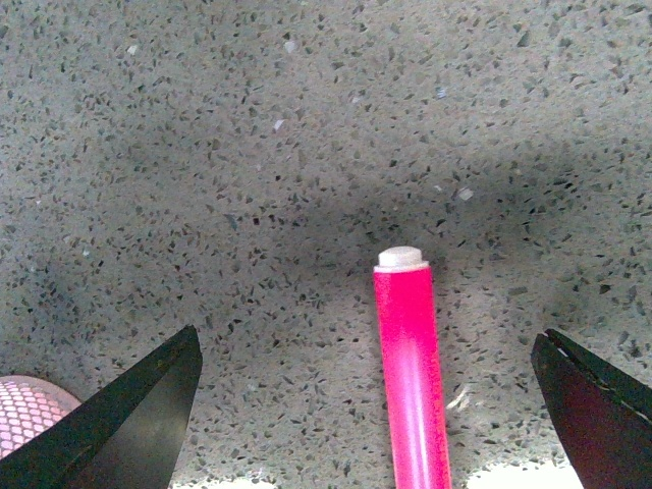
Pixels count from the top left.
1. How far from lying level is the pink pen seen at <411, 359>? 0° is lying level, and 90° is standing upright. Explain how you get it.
Ends: lower <424, 488>; upper <399, 247>
Axis, upper to lower (right, down, forward): (0.11, 0.99, 0.01)
Up: (-0.21, 0.02, -0.98)
Result: 0 degrees
